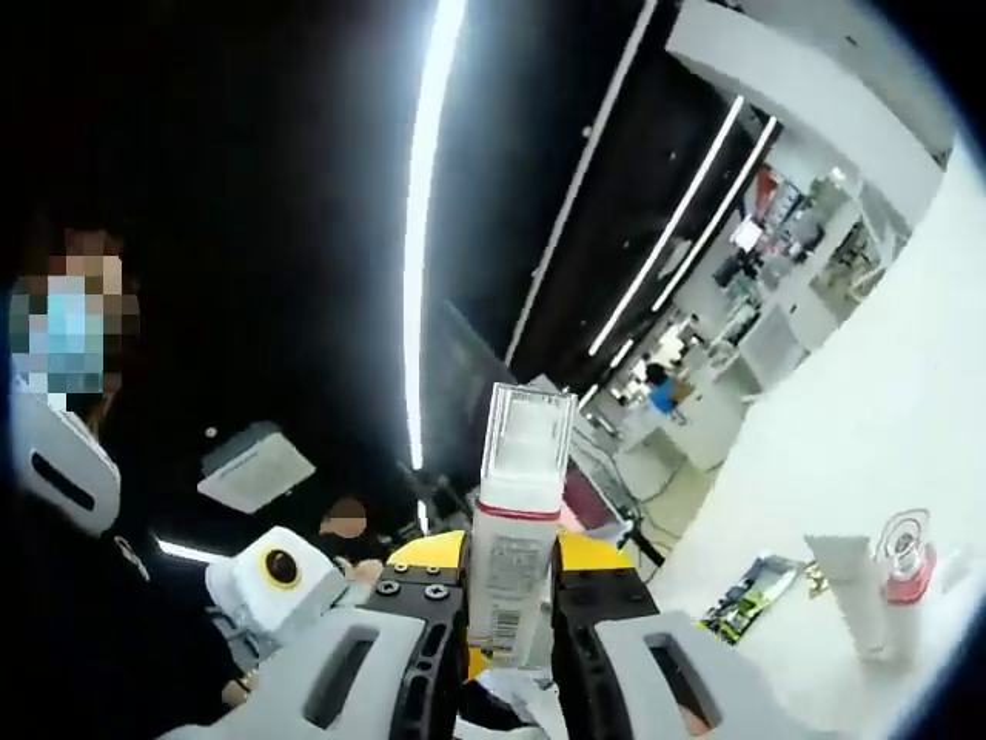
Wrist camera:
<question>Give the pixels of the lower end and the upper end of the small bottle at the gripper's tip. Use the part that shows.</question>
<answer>(x=496, y=662) and (x=532, y=388)</answer>
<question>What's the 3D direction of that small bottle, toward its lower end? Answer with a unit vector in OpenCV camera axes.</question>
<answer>(-0.11, 0.99, -0.05)</answer>
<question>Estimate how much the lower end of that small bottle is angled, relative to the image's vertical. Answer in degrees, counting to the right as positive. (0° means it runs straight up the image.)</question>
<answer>-8</answer>
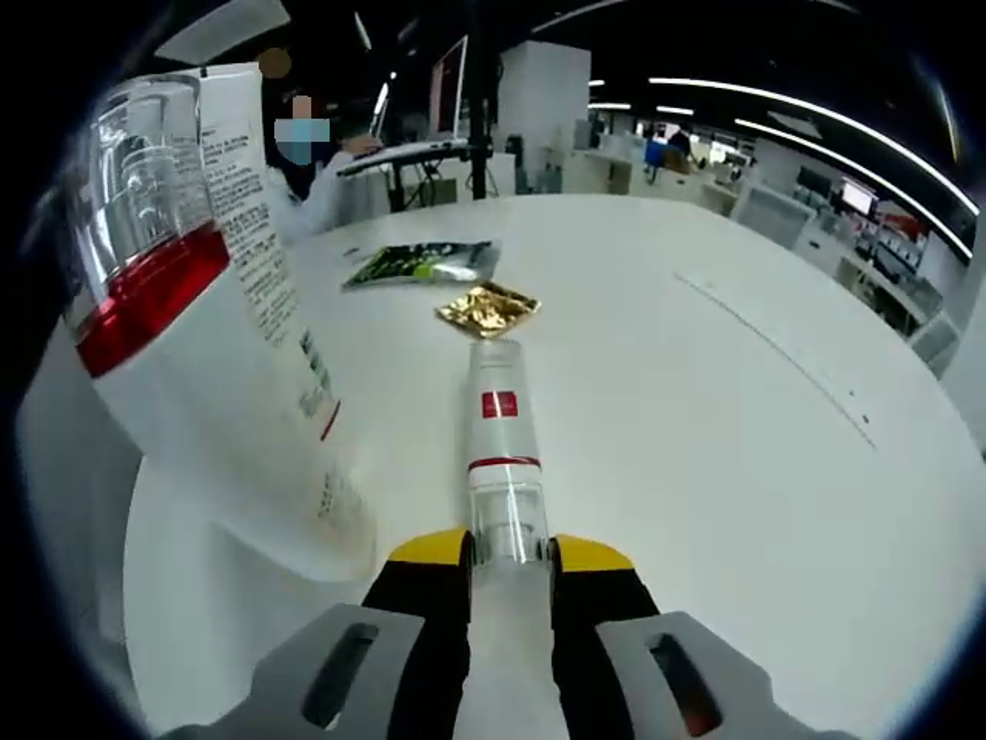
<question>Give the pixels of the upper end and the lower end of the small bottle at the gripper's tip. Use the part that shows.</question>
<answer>(x=495, y=340) and (x=511, y=564)</answer>
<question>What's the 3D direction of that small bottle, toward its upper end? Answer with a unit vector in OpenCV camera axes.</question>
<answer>(-0.03, -0.64, 0.77)</answer>
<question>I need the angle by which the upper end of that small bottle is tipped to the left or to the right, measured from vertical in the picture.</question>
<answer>Left by 4 degrees.</answer>
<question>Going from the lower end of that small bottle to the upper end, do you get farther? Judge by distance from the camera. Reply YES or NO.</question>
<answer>YES</answer>
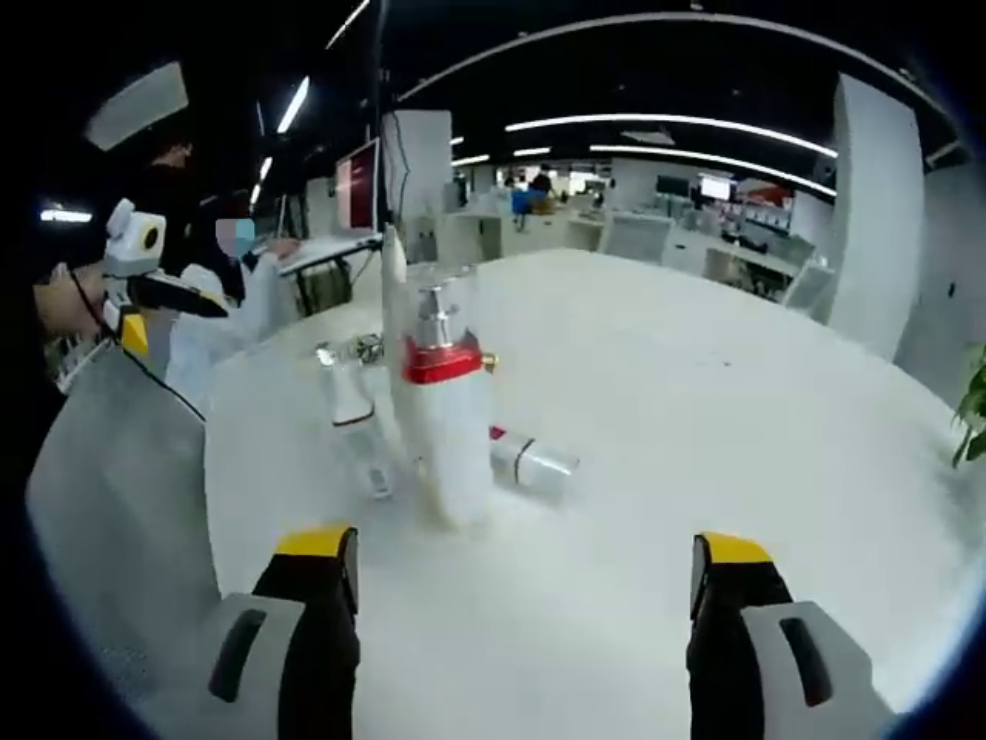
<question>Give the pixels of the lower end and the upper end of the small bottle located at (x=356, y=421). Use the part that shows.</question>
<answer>(x=384, y=498) and (x=335, y=343)</answer>
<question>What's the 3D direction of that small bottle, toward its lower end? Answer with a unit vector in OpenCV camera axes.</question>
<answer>(0.03, 0.88, 0.48)</answer>
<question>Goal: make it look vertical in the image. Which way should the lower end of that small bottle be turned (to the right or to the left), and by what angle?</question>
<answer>Turn it left by 18 degrees.</answer>
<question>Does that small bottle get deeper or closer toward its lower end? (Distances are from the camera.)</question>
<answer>Deeper.</answer>
